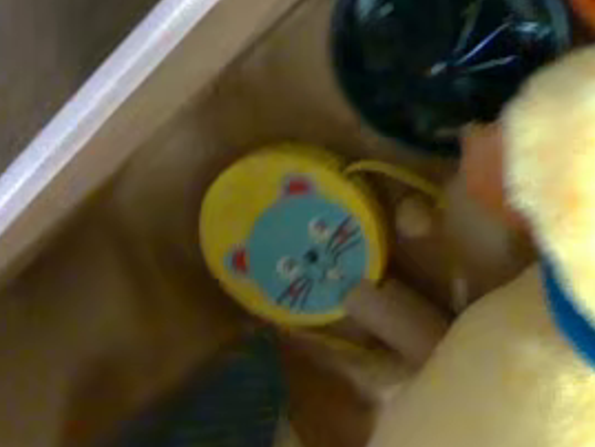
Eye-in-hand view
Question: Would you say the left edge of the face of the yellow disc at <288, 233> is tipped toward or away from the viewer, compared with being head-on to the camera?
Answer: away

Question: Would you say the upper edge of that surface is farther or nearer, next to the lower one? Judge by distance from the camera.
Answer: nearer

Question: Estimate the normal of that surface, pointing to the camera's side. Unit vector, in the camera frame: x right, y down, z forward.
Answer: x=-0.33, y=0.43, z=-0.84

